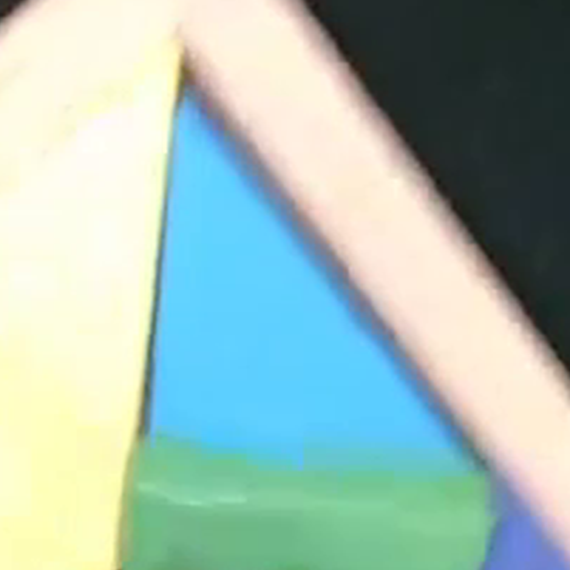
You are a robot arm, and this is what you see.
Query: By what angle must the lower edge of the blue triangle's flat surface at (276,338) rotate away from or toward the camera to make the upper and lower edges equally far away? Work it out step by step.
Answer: Normal (right, down, forward): x=0.10, y=0.24, z=-0.97
Result: Turn it toward the camera by 16°.
